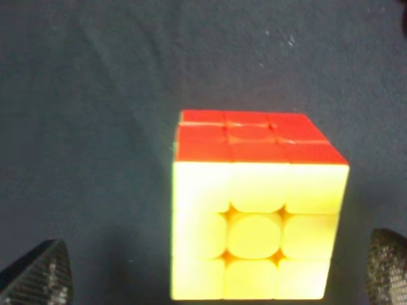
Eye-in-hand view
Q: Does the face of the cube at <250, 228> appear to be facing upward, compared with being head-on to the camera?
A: no
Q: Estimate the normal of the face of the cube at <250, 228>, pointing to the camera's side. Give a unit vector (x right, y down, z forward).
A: x=0.05, y=0.38, z=-0.93
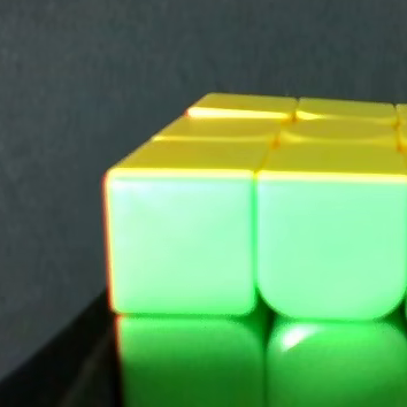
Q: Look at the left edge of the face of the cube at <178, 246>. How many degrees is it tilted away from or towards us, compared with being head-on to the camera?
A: 13° away
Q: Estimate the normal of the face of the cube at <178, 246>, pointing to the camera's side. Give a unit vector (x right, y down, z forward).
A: x=-0.18, y=0.30, z=-0.94
